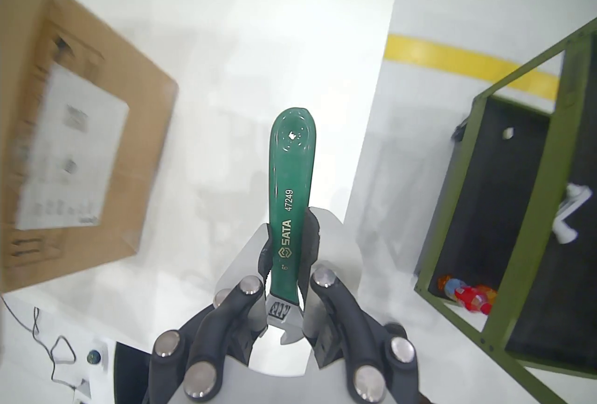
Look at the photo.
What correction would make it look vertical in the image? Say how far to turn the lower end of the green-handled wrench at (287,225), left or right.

turn it 3 deg right

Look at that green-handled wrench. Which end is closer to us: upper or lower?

the upper end

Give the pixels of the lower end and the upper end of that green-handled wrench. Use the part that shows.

(280,343) and (293,107)

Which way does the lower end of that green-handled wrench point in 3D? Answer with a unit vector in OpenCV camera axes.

x=-0.07, y=0.97, z=0.22

